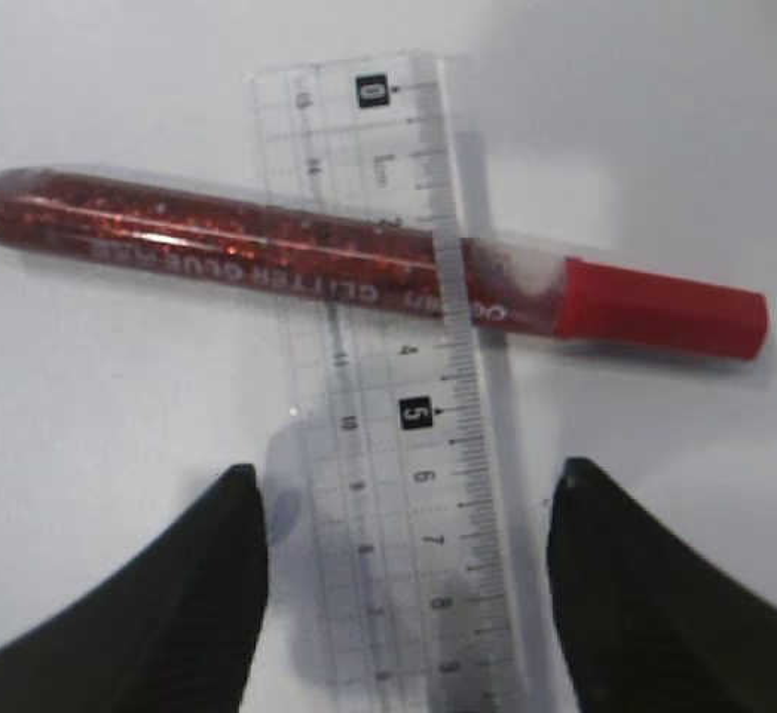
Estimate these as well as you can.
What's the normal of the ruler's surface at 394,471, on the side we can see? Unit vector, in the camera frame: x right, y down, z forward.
x=-0.10, y=0.12, z=-0.99

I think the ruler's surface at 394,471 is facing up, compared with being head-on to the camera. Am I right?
No.

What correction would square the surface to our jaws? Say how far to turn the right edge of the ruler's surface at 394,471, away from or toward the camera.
Turn it away from the camera by 6 degrees.

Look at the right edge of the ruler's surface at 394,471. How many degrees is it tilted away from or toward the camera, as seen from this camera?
Toward the camera by 6 degrees.

